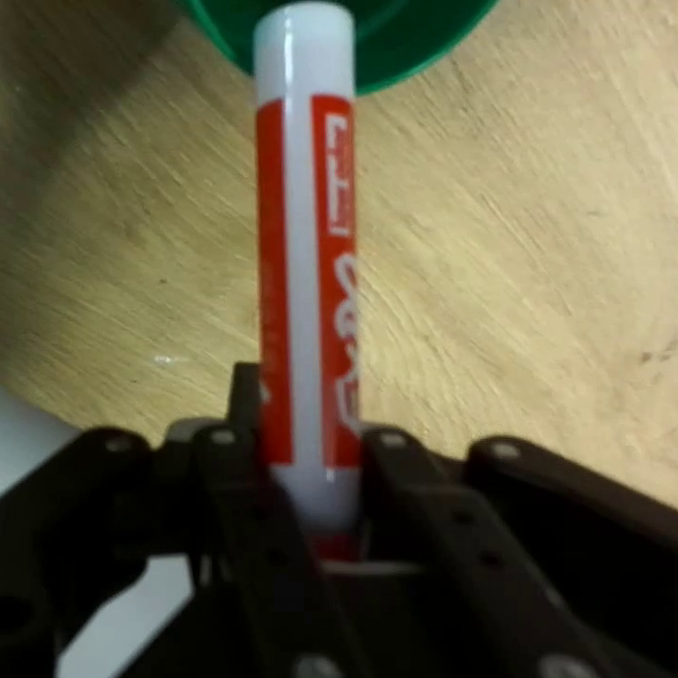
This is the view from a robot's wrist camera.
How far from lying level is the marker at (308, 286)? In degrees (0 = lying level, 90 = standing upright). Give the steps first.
Ends: upper (301, 2); lower (314, 554)
Axis, lower to upper (right, down, forward): (-0.03, -1.00, 0.05)
Up: (0.44, 0.57, -0.70)
Result: 38 degrees.

